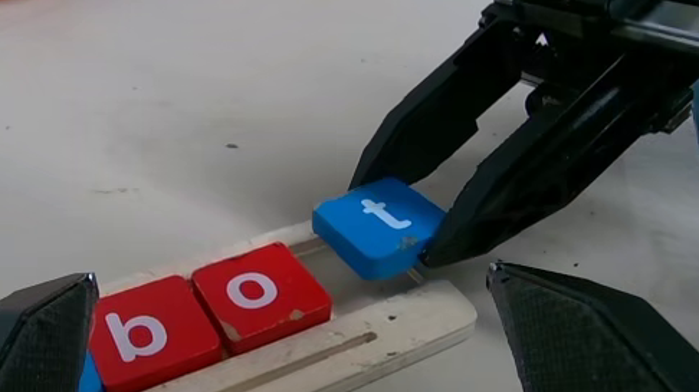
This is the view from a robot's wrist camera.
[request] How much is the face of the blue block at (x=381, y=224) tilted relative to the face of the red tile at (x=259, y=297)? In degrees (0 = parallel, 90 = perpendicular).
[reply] 5°.
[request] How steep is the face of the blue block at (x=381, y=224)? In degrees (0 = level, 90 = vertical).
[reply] 5°.
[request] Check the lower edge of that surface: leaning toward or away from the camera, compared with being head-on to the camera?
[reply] Toward.
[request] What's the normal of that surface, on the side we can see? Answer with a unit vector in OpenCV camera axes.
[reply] x=0.03, y=-0.82, z=-0.57
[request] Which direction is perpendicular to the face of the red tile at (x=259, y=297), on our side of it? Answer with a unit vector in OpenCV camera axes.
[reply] x=0.11, y=-0.82, z=-0.56
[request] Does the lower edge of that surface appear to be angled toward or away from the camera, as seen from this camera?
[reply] Toward.
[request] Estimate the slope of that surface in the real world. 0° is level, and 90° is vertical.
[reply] 1°.
